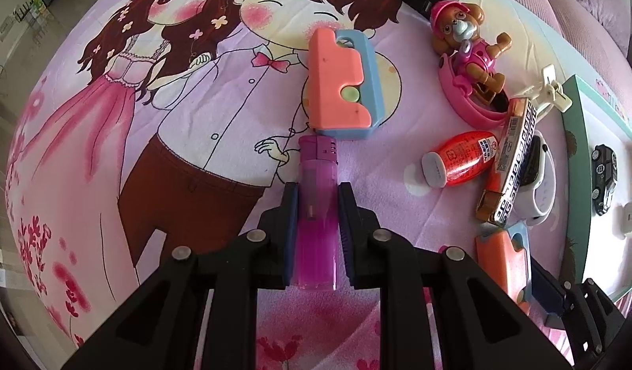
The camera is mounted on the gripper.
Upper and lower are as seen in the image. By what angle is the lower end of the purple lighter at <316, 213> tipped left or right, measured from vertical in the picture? 3° left
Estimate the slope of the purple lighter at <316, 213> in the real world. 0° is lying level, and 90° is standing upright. 3°
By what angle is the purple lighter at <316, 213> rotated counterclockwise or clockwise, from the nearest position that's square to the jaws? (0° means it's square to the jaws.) 3° clockwise
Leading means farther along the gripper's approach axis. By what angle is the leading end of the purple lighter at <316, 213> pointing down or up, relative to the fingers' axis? 55° up
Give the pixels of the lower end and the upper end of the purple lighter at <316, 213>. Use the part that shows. <312, 290> and <320, 135>
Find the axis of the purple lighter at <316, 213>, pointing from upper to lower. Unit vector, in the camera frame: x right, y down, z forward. [-0.05, 0.99, -0.10]
